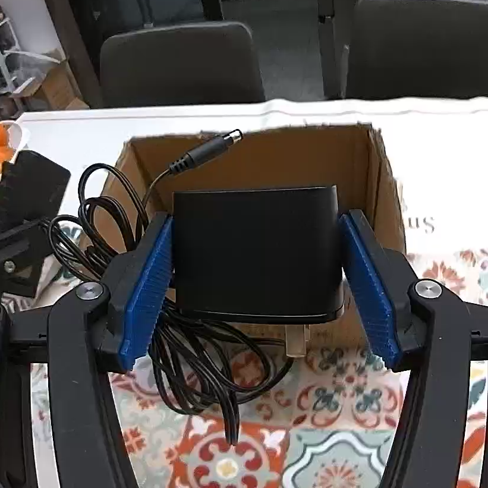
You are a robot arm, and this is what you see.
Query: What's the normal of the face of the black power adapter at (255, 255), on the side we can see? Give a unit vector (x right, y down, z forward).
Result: [-0.21, 0.03, -0.98]
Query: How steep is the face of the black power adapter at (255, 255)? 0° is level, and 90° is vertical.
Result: 37 deg
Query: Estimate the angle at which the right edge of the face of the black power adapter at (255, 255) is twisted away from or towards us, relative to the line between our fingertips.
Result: towards us by 11 deg
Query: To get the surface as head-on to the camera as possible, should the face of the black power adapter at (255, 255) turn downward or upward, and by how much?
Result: turn it upward by 4 deg
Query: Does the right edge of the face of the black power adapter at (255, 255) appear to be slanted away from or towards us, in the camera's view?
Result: towards us
